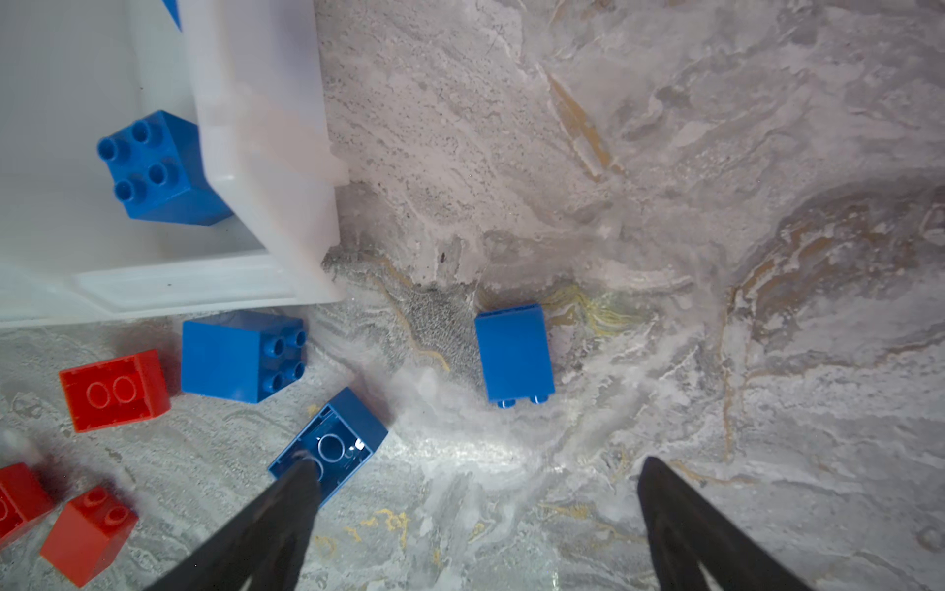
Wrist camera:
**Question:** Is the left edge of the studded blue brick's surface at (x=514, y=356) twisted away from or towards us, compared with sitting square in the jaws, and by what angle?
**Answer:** 6° away

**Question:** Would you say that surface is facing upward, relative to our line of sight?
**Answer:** no

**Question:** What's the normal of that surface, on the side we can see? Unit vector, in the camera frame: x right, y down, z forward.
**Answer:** (-0.11, 0.11, -0.99)

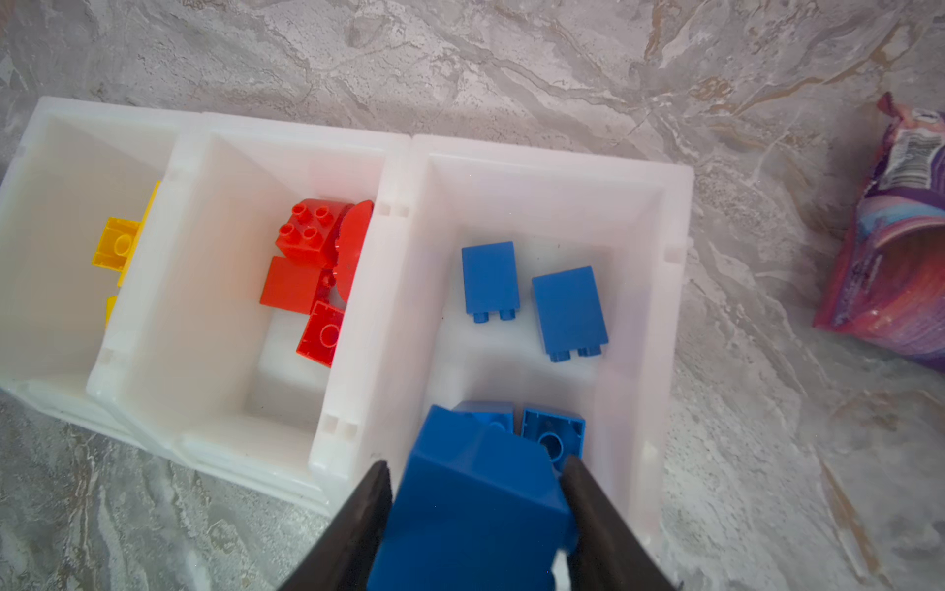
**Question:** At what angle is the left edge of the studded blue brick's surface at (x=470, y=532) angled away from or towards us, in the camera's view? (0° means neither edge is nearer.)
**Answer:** 7° away

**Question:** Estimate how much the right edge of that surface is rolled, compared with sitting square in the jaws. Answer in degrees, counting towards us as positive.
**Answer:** 6

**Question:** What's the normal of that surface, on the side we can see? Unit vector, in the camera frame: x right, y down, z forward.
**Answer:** (-0.10, -0.07, -0.99)

